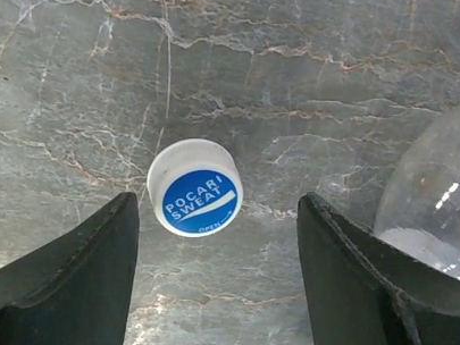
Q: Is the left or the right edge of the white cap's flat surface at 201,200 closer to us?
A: left
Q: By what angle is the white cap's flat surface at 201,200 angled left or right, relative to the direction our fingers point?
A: right by 14°
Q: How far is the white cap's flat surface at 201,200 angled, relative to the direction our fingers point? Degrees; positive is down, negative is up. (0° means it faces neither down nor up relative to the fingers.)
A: -22
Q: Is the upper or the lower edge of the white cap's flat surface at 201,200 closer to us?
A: upper
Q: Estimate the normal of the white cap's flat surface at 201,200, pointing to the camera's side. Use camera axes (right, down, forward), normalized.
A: (0.23, 0.51, -0.83)
